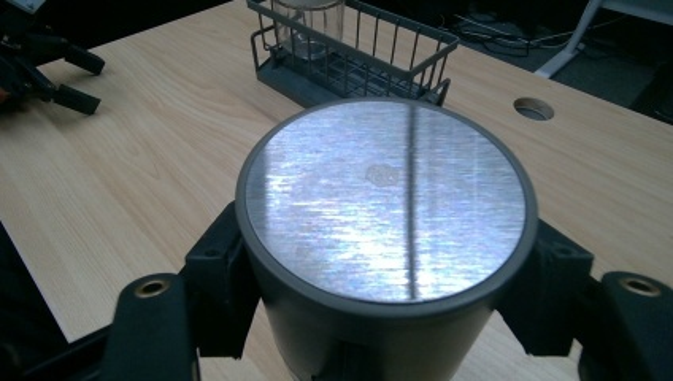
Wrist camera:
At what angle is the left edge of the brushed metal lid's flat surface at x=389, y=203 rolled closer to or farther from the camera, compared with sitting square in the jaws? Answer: 0 degrees
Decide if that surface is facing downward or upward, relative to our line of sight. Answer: up
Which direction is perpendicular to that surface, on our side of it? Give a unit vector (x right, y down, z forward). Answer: [0.01, -0.66, -0.75]
